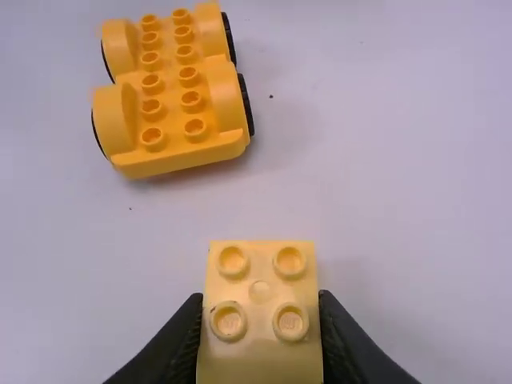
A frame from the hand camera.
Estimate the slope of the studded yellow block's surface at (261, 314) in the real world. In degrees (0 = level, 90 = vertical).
2°
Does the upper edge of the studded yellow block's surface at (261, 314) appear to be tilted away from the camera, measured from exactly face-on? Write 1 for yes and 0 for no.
1
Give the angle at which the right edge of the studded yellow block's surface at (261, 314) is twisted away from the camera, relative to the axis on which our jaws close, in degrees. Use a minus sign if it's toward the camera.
-2
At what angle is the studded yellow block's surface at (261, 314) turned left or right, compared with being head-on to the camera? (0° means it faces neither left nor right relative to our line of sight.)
2° left
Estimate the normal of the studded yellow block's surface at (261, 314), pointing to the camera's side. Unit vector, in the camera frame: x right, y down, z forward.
[-0.04, -0.52, -0.86]
